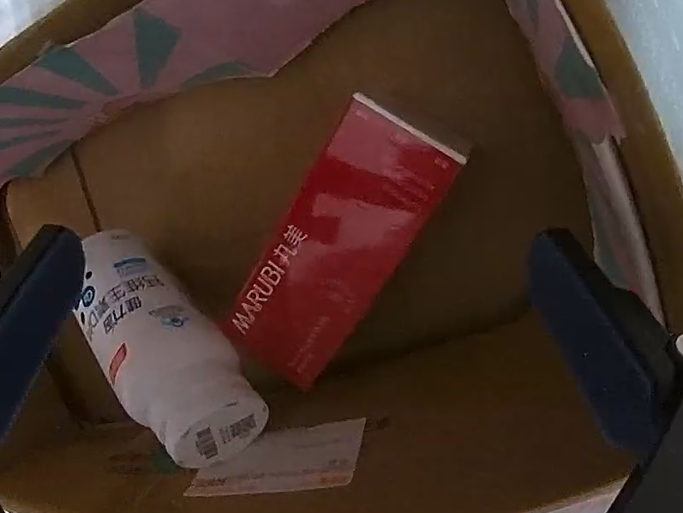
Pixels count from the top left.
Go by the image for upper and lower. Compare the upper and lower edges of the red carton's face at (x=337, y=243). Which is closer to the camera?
Upper.
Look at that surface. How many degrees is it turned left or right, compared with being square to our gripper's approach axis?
Left by 23 degrees.
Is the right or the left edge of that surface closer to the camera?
Right.
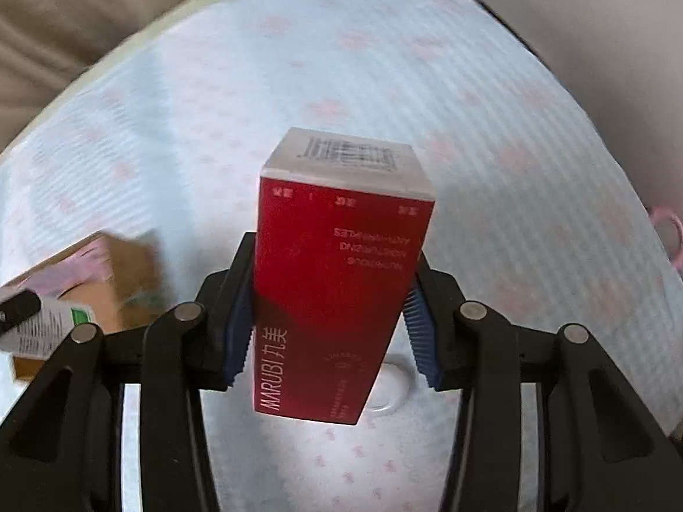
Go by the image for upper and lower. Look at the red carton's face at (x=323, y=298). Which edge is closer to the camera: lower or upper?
Upper.
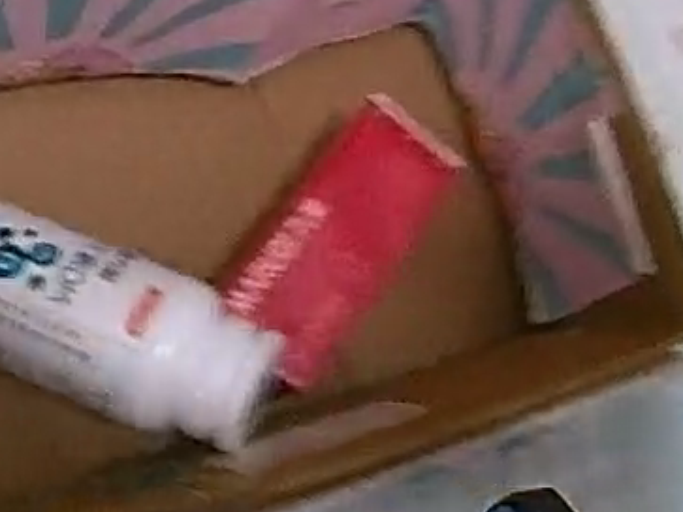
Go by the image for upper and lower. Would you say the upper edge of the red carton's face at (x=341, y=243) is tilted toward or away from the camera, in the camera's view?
Away.
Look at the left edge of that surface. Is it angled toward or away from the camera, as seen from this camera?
Toward.
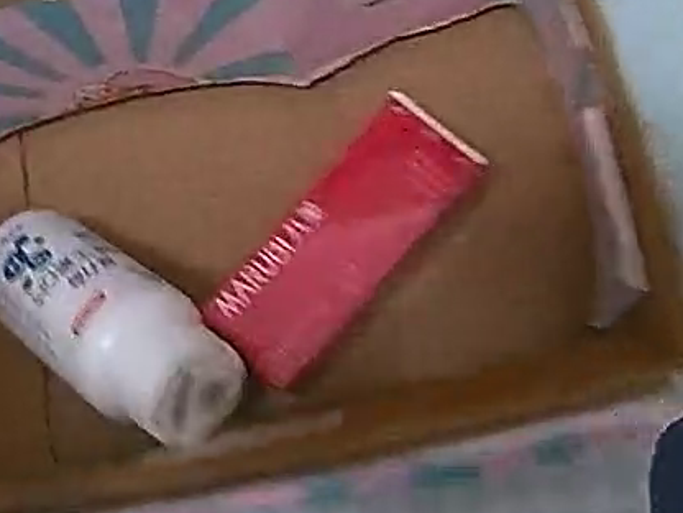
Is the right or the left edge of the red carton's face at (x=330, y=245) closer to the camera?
Right.
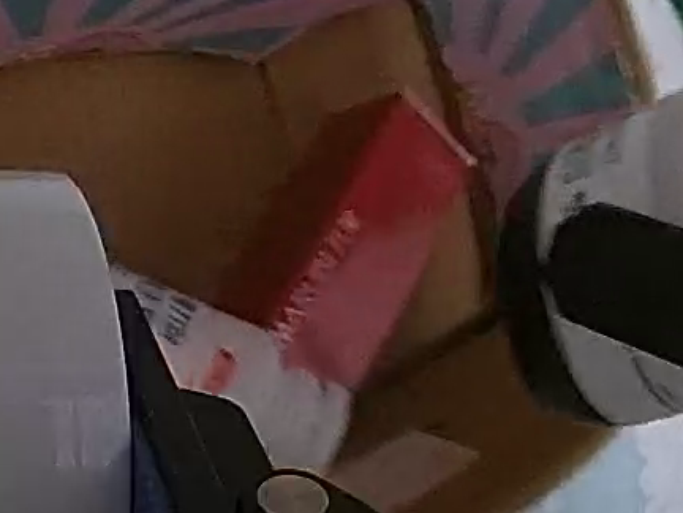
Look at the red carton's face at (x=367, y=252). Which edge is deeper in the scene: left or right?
Right.
